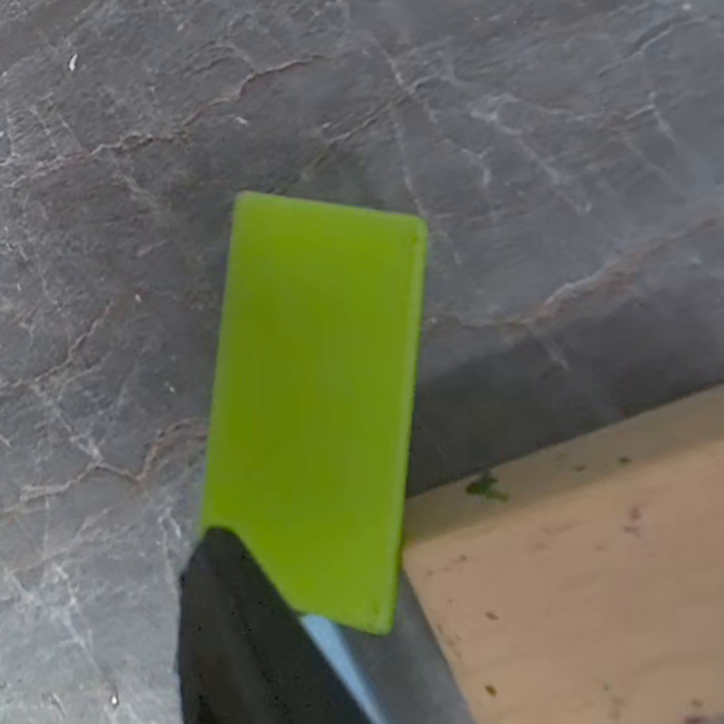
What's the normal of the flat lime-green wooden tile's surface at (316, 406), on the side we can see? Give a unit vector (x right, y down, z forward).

x=0.07, y=0.04, z=-1.00

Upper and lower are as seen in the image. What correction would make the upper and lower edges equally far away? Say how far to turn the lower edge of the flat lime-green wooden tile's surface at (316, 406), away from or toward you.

Turn it 5 degrees toward me.

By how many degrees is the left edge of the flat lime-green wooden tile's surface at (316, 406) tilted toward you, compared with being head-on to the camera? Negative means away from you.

1

